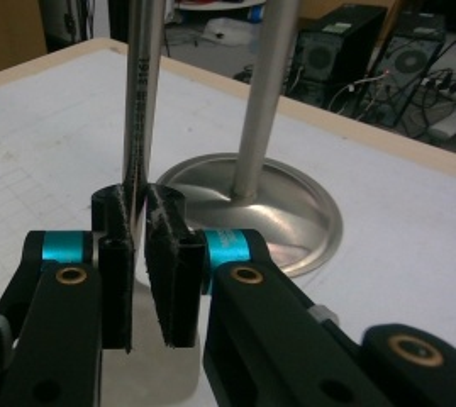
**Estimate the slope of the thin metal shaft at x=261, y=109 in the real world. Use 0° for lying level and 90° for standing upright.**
88 deg.

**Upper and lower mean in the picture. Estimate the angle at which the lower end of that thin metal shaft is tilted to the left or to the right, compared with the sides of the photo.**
12 deg left.

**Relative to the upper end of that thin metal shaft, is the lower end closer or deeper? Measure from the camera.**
Deeper.

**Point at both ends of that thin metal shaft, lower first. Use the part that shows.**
x=241, y=203 and x=283, y=0

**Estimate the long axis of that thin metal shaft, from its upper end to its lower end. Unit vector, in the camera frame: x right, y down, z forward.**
[-0.12, 0.72, 0.68]

